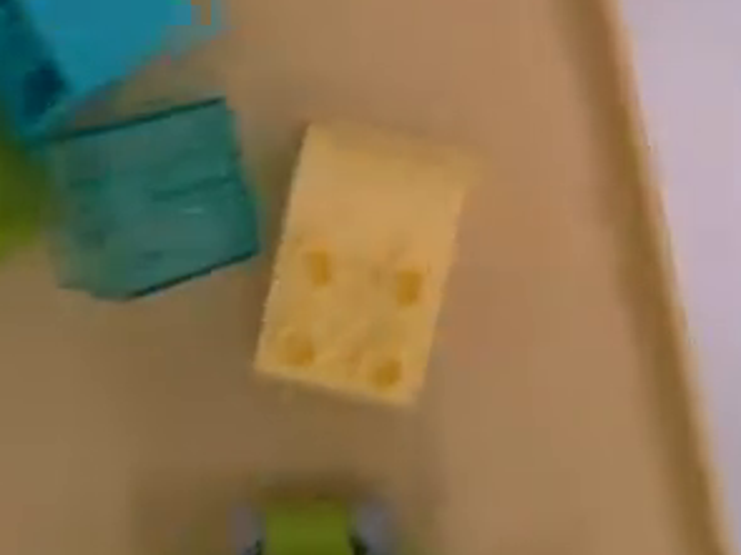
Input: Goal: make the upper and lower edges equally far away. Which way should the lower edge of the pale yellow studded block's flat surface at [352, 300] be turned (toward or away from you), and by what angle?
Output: Turn it toward me by 13°.
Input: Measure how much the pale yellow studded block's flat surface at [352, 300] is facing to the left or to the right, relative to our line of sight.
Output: Left by 1°.
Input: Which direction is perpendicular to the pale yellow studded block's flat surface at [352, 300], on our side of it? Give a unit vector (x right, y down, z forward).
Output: x=0.00, y=0.20, z=-0.98
